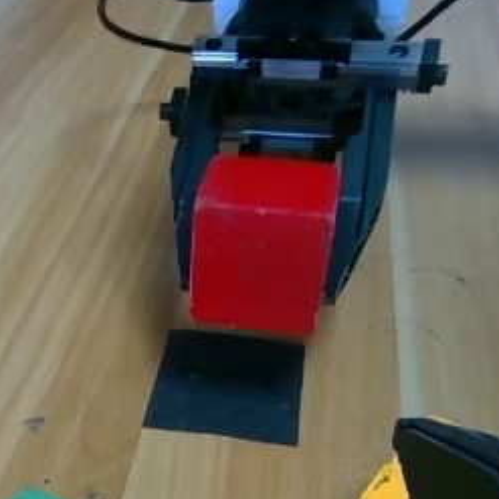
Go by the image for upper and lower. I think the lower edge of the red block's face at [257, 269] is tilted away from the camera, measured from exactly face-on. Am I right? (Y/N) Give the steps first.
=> Normal (right, down, forward): [-0.13, 0.40, -0.91]
Result: Y
